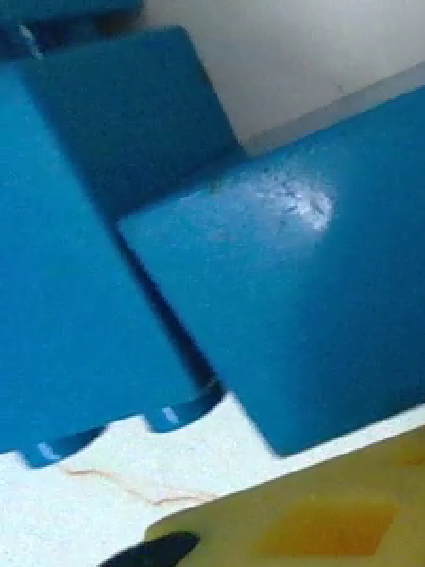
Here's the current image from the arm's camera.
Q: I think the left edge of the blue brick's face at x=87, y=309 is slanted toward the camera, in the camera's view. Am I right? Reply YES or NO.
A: NO
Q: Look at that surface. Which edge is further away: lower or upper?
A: the lower edge
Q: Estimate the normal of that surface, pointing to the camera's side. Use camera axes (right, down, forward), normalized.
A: x=-0.39, y=0.44, z=-0.81
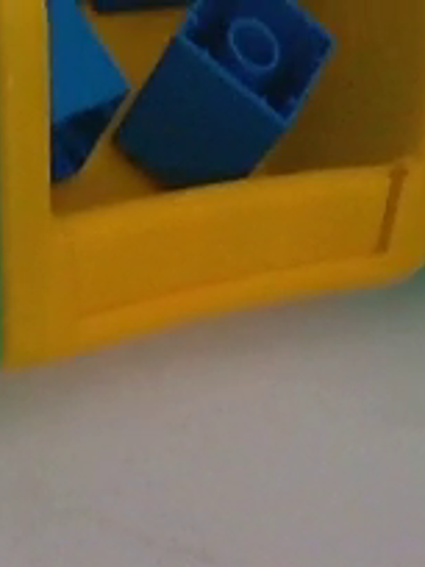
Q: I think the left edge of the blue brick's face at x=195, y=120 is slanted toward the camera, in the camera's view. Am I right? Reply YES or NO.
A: NO
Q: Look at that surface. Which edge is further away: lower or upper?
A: the lower edge
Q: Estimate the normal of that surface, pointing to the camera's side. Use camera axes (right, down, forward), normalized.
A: x=-0.40, y=0.67, z=-0.62
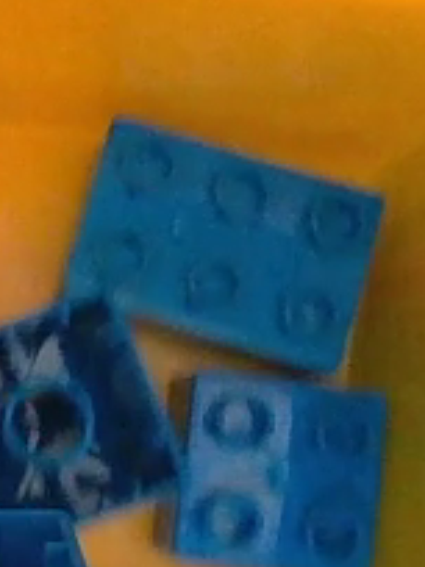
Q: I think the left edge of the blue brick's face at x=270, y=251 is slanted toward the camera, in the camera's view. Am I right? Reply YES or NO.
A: YES
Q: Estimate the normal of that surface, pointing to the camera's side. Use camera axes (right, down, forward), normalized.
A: x=0.21, y=-0.10, z=-0.97
